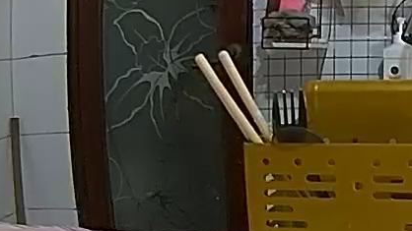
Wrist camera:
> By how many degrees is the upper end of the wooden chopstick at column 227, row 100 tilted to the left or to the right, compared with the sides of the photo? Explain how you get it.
Ends: upper column 196, row 54; lower column 259, row 146
Result: 35 deg left
